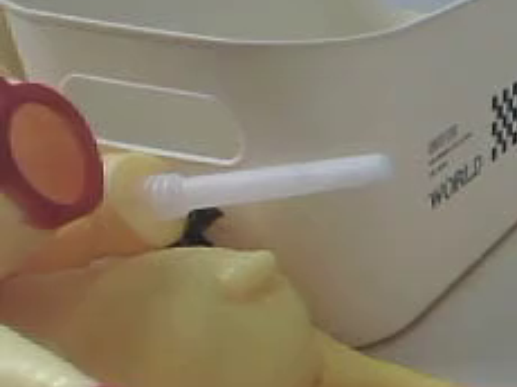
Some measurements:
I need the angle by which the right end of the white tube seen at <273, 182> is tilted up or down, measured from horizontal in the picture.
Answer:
7 deg up
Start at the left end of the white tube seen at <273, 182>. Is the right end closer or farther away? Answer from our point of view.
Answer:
closer
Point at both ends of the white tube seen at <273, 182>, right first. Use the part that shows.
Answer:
<392, 168> and <145, 198>
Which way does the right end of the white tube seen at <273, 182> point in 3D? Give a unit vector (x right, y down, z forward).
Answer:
x=0.91, y=-0.15, z=-0.38
